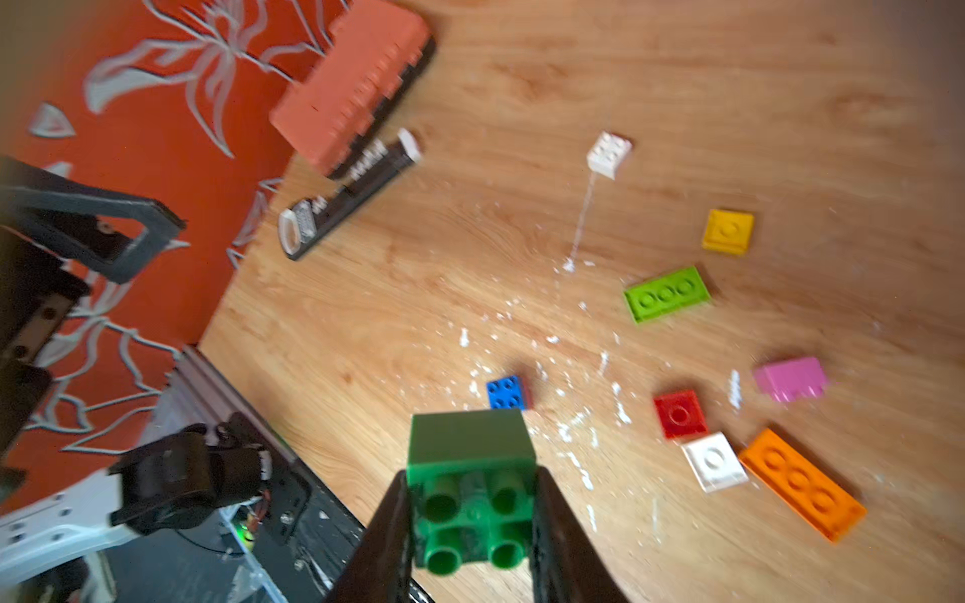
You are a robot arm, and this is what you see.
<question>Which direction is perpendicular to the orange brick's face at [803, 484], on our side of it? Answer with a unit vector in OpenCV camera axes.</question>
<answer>(-0.41, -0.25, -0.88)</answer>
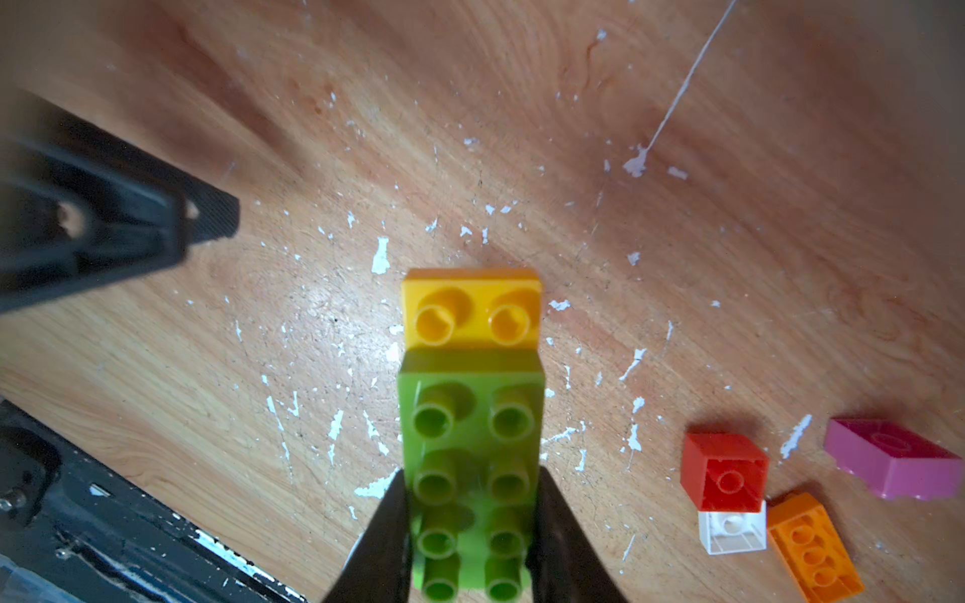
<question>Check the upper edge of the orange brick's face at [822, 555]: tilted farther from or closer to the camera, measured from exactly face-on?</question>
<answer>closer to the camera</answer>
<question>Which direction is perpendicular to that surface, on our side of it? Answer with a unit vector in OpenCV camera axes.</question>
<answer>(-0.13, 0.30, -0.95)</answer>
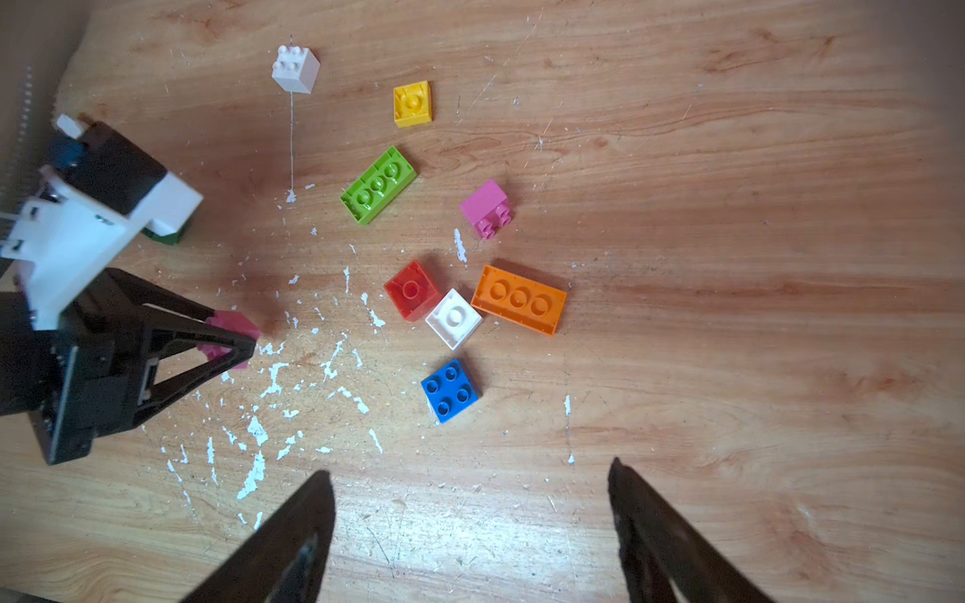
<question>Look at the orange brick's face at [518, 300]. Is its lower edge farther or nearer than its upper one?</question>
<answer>nearer</answer>
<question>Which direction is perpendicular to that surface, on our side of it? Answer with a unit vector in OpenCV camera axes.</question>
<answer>(-0.20, -0.17, -0.97)</answer>
